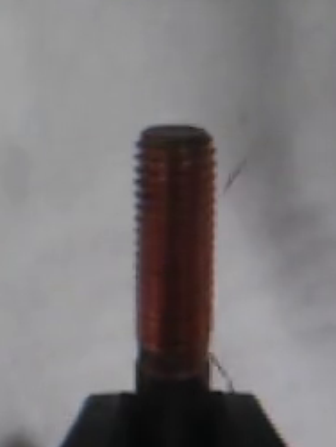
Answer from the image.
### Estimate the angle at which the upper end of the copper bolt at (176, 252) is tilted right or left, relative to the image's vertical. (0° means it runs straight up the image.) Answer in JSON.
{"direction": "right", "degrees": 1}

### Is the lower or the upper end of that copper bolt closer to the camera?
Upper

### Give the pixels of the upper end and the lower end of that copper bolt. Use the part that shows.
(178, 125) and (174, 380)

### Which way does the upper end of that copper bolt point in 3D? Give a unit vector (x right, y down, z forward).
x=0.02, y=-0.99, z=-0.15

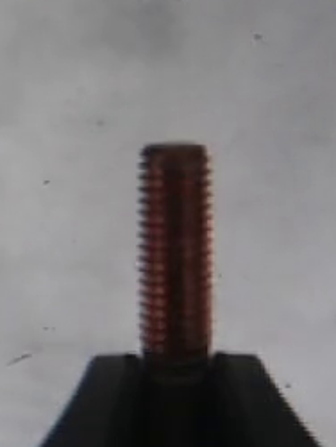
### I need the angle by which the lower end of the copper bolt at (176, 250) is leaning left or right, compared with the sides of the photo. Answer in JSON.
{"direction": "left", "degrees": 1}

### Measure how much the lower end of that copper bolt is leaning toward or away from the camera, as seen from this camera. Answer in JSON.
{"direction": "away", "degrees": 6}

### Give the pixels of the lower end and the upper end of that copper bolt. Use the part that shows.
(173, 360) and (179, 143)

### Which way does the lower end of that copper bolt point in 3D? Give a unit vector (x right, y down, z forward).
x=-0.02, y=1.00, z=0.07

